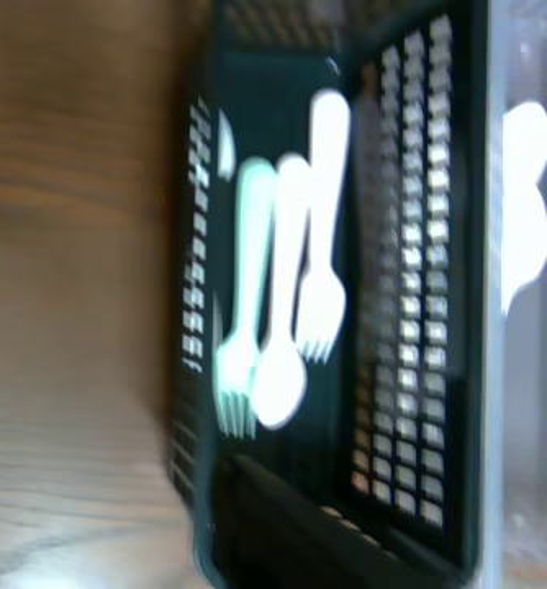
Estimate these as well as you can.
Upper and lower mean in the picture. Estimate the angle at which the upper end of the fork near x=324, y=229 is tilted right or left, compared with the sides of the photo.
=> 3° right
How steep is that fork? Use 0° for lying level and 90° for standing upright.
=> 1°
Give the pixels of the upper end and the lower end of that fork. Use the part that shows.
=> x=331, y=89 and x=316, y=362
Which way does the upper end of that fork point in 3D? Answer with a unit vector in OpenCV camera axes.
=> x=0.05, y=-1.00, z=0.03
